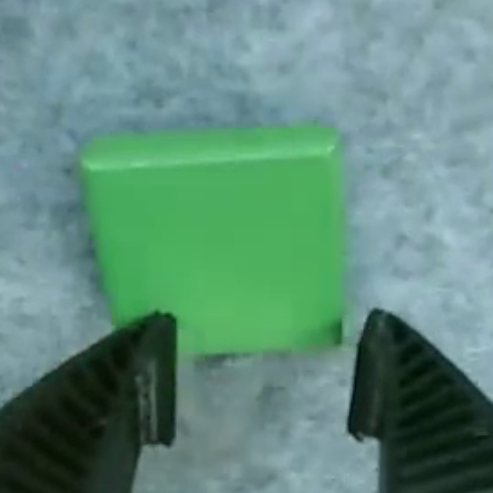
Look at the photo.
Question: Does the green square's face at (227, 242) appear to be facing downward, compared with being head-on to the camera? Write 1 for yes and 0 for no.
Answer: 1

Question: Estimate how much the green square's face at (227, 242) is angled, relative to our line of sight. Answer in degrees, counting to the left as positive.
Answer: 2

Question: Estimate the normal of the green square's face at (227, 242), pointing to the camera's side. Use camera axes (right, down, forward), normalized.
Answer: x=0.00, y=0.54, z=-0.84

